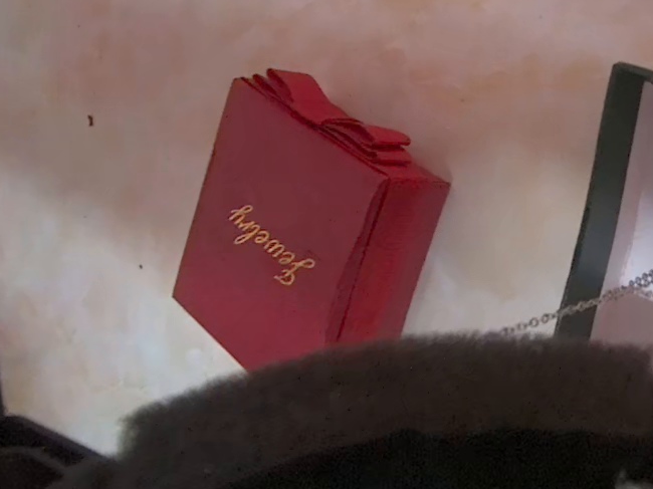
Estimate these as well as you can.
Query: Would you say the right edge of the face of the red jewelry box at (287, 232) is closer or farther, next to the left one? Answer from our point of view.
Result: Closer.
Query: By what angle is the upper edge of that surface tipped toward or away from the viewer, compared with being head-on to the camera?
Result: Toward by 4°.
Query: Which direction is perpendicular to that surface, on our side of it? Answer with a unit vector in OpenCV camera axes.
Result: [-0.76, 0.06, -0.65]
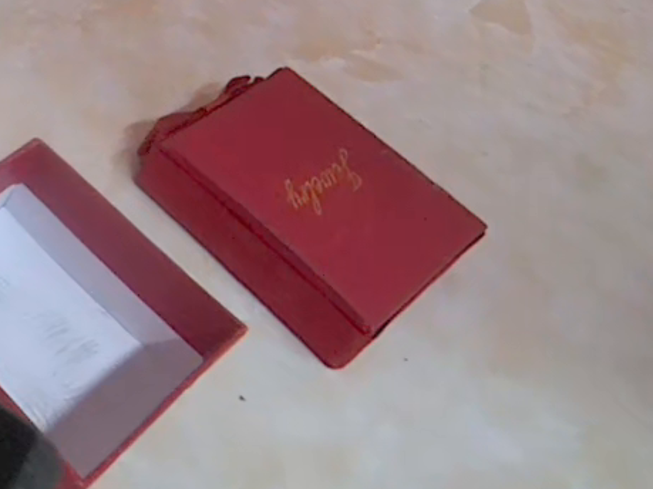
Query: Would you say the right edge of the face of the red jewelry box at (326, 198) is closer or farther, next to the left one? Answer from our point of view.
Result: Farther.
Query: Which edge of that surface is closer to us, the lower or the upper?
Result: Lower.
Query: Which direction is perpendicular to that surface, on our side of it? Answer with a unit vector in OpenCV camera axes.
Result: [0.54, -0.61, -0.59]
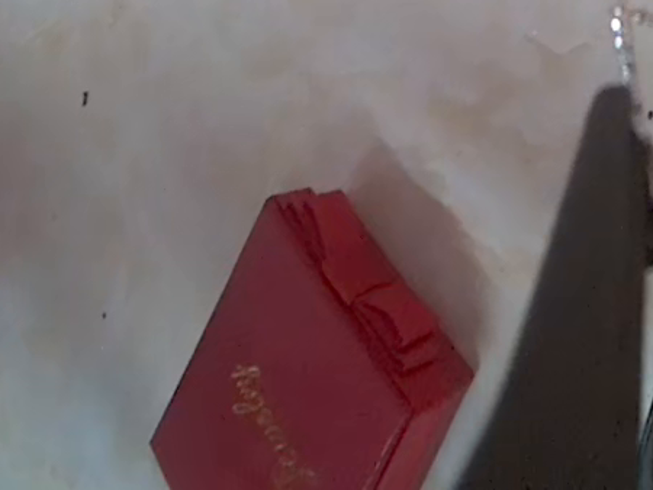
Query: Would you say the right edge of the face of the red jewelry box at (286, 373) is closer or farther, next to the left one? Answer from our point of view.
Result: Closer.
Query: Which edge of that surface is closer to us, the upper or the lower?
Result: Upper.
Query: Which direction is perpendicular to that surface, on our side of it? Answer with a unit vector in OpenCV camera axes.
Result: [-0.72, 0.15, -0.68]
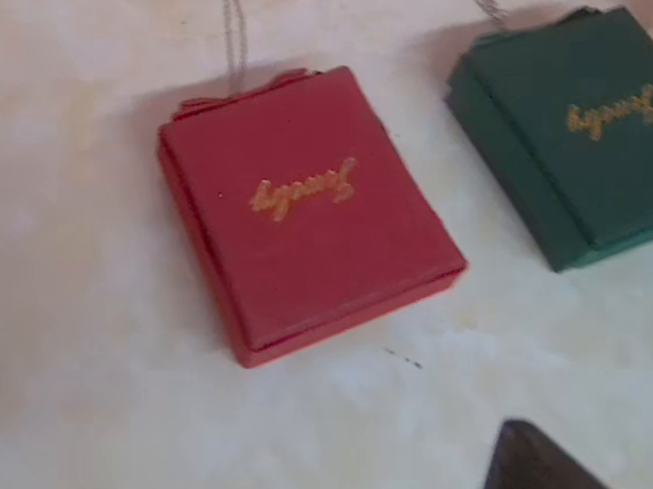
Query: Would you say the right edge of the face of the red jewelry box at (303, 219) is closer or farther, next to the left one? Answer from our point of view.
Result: Farther.
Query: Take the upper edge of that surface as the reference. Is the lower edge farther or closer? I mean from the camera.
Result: Closer.
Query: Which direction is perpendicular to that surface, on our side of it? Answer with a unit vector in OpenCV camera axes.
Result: [0.24, -0.37, -0.90]
